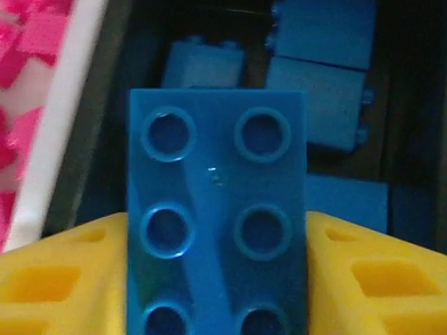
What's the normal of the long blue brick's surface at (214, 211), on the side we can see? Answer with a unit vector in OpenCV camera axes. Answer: [-0.01, 0.16, -0.99]
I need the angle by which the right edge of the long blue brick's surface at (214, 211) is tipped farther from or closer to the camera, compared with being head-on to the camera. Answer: closer by 2 degrees
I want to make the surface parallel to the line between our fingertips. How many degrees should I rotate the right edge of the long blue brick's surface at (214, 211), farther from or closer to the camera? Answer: turn it farther from the camera by 2 degrees
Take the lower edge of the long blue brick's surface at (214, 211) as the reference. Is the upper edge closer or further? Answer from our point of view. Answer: closer
